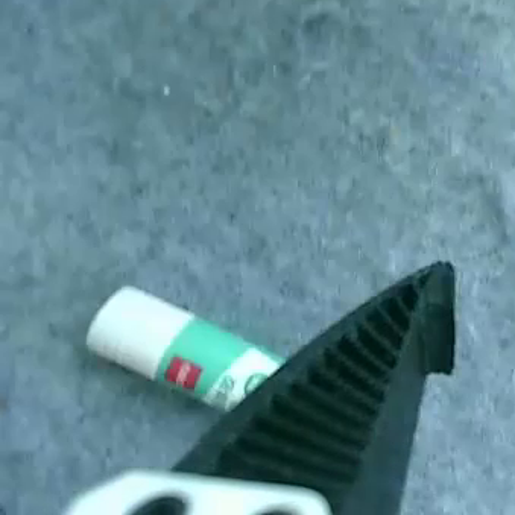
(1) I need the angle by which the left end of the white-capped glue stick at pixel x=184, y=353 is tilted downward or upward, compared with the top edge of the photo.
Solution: up by 23°
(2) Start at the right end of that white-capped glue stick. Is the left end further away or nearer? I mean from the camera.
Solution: further away
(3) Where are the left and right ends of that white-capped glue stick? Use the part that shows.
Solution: x=95, y=314 and x=268, y=389
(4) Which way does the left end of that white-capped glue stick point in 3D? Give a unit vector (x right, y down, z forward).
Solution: x=-0.87, y=-0.41, z=0.27
